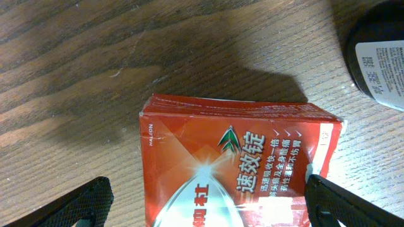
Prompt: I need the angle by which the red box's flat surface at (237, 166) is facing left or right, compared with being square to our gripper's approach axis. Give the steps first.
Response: Normal (right, down, forward): x=0.01, y=0.24, z=-0.97
Fingers: x=0.01, y=-0.44, z=0.90
Result: right by 1 degree

